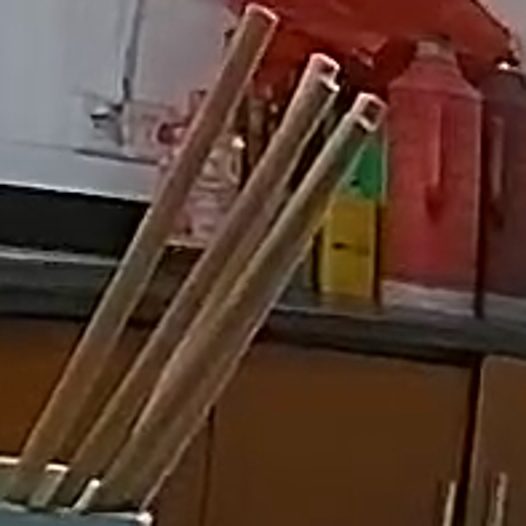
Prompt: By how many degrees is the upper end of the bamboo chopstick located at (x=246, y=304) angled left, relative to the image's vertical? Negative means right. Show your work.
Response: Ends: upper (x=365, y=92); lower (x=118, y=514)
Result: -30

